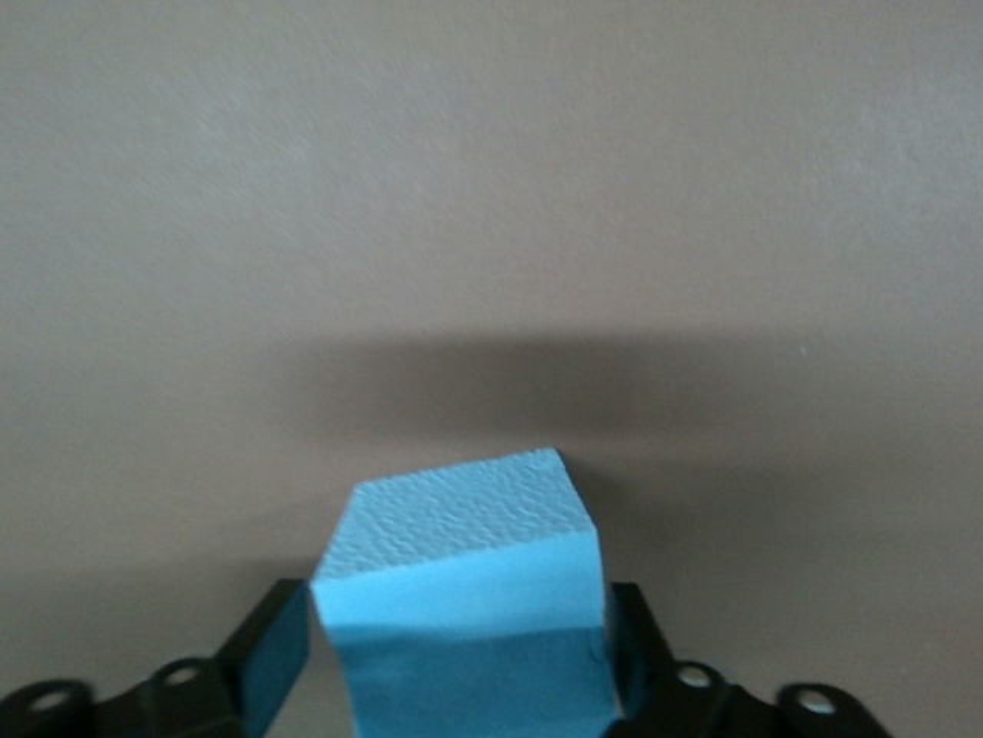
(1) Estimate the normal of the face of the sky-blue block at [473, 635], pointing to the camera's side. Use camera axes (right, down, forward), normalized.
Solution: x=0.07, y=0.21, z=-0.98
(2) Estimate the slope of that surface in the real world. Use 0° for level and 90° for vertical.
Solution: 0 deg
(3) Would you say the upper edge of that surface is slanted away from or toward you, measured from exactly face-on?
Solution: toward
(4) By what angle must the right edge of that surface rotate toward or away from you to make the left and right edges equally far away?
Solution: turn it toward me by 3 deg
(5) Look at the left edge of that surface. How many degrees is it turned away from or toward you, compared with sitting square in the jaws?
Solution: toward by 4 deg
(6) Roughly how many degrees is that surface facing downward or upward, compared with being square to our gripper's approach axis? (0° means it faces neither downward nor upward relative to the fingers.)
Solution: down by 8 deg
